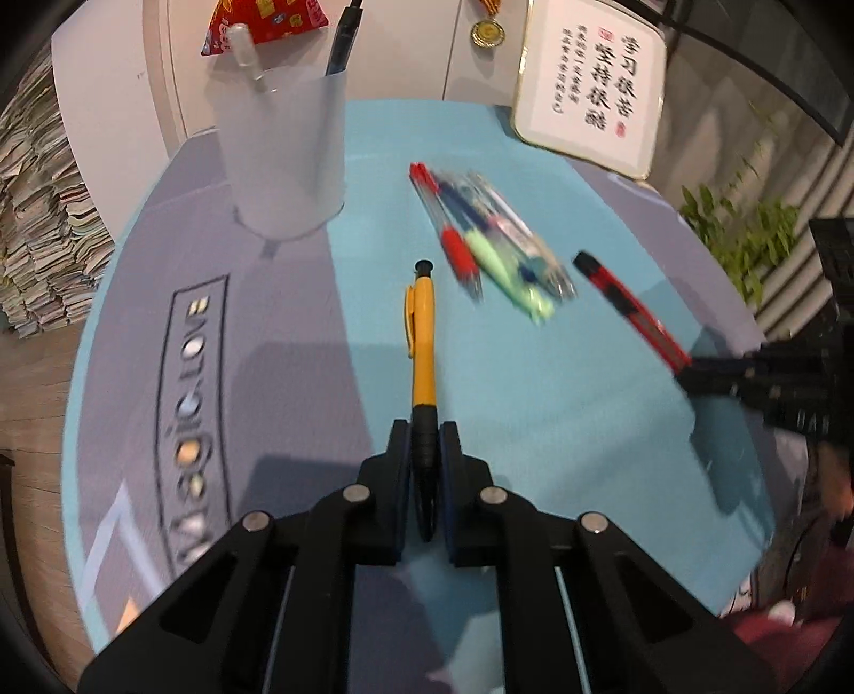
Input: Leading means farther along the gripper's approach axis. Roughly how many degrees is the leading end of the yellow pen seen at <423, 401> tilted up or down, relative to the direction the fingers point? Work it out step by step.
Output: Ends: upper <419, 260>; lower <428, 541>
Axis, lower to upper (right, down, forward): (-0.03, -0.82, 0.58)
Fingers: (0.00, -0.26, 0.97)
Result: Up by 40°.
